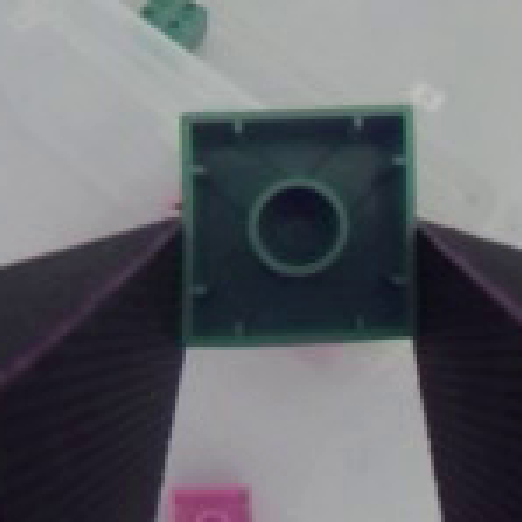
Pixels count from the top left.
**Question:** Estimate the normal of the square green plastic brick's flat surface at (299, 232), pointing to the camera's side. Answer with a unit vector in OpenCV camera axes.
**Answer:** [-0.06, 0.08, -1.00]

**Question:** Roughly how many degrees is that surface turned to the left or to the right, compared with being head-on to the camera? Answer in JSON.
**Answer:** {"direction": "left", "degrees": 1}

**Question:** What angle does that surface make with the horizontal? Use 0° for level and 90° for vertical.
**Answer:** 32°

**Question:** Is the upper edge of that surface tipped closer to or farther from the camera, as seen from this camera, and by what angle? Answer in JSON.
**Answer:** {"direction": "closer", "degrees": 3}

